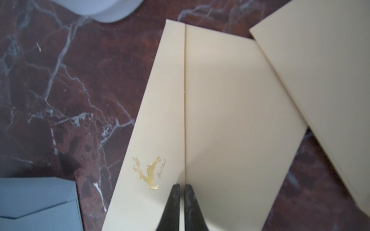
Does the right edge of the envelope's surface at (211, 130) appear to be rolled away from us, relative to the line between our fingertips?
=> no
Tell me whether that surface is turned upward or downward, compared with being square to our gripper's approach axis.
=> upward
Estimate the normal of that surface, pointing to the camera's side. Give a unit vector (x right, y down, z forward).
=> [-0.25, -0.01, -0.97]
